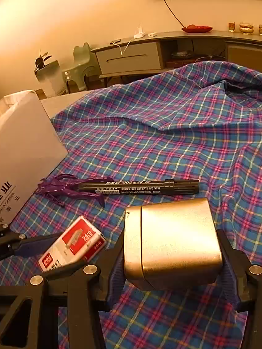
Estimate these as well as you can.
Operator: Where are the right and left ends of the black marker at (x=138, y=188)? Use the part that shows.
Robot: (x=199, y=187) and (x=77, y=188)
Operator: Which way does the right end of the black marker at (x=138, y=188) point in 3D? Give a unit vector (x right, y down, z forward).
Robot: x=0.93, y=-0.02, z=-0.36
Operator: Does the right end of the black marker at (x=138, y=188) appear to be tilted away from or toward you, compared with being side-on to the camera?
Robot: toward
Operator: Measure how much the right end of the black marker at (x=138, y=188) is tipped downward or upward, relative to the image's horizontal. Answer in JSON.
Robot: {"direction": "none", "degrees": 0}
